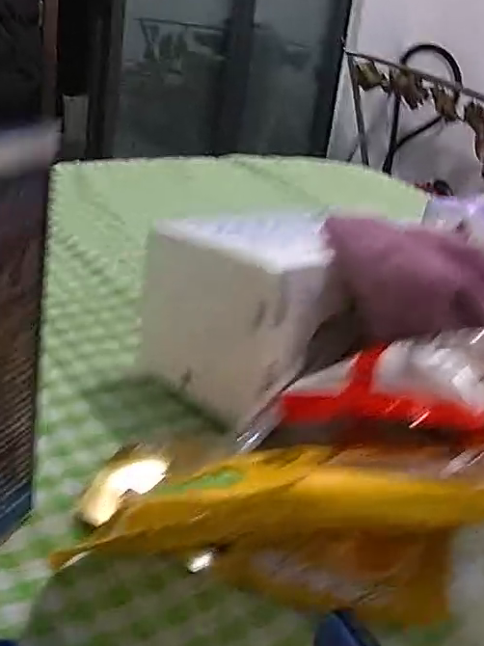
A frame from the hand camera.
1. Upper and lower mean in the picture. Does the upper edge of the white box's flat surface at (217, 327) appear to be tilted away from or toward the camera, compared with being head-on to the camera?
toward the camera
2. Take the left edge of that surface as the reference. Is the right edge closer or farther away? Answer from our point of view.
closer
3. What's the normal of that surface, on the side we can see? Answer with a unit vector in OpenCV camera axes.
x=-0.61, y=0.26, z=-0.74
